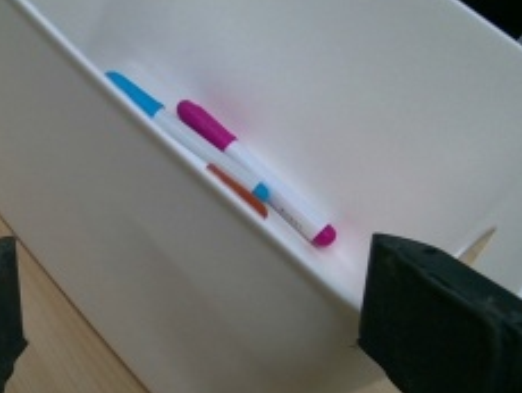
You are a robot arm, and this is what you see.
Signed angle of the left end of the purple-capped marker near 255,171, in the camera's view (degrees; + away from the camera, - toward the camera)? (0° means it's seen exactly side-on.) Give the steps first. Ends: left 182,101; right 331,243
Axis, right to left (right, down, forward): x=-0.71, y=-0.70, z=0.08
Result: 7
